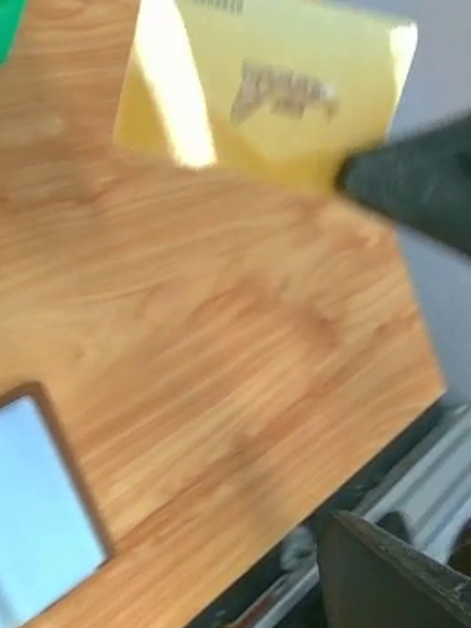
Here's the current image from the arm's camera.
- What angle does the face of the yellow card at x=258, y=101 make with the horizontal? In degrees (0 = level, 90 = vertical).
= 48 degrees
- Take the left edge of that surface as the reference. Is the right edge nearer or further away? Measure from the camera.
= Further away
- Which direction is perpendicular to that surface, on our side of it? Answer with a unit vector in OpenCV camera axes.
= x=0.18, y=0.22, z=-0.96
